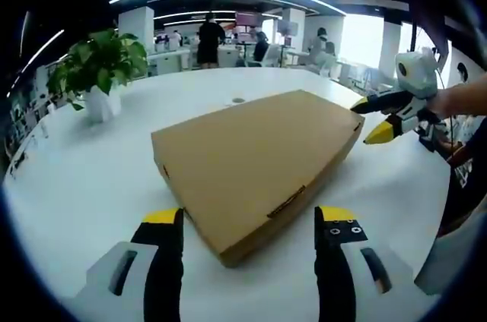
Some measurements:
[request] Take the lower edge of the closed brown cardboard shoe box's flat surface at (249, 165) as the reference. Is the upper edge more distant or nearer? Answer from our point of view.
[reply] more distant
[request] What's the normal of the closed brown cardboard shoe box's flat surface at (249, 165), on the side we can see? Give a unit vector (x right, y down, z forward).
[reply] [0.03, -0.72, -0.69]
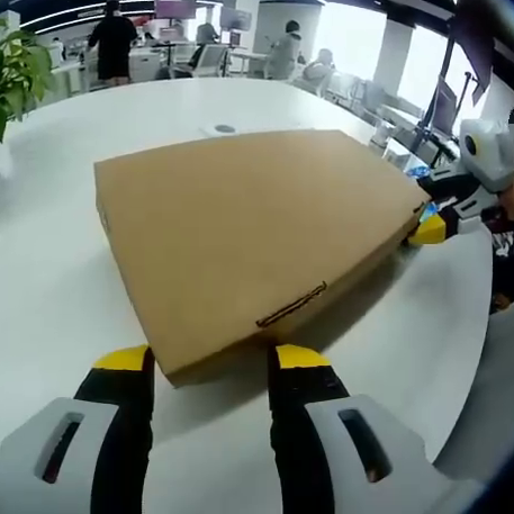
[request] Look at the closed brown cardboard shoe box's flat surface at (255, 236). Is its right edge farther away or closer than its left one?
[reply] farther away
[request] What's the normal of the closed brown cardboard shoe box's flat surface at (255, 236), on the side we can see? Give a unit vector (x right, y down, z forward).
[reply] [0.23, -0.59, -0.78]
